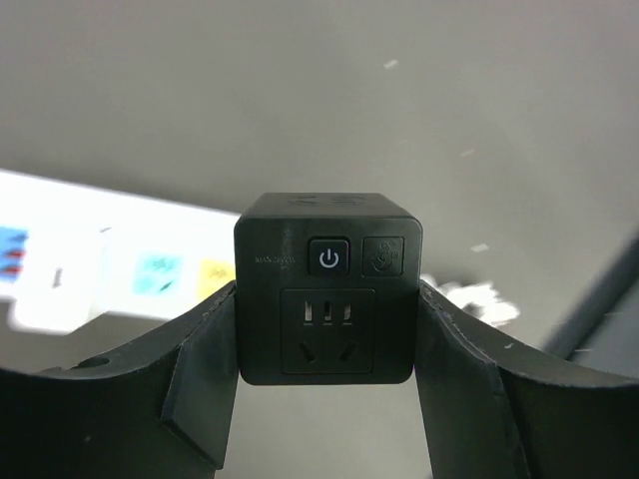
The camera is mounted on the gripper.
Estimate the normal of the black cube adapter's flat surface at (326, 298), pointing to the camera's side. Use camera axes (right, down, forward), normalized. (0.02, 0.14, -0.99)
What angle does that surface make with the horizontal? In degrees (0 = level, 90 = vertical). 15°.
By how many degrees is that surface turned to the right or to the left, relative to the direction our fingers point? 4° right.
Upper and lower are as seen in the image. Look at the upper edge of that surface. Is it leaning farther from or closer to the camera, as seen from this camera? Closer.
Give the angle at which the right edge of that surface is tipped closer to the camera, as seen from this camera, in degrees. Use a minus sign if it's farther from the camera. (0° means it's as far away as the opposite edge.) -3
